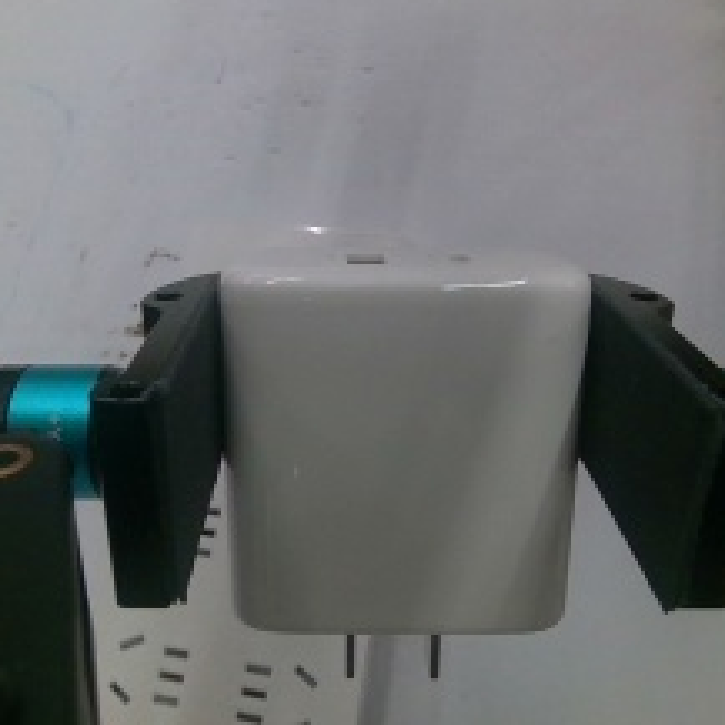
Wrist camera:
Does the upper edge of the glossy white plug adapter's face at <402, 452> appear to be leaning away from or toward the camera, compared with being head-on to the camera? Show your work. Normal (right, down, forward): (0.03, 0.29, -0.96)
Result: toward the camera
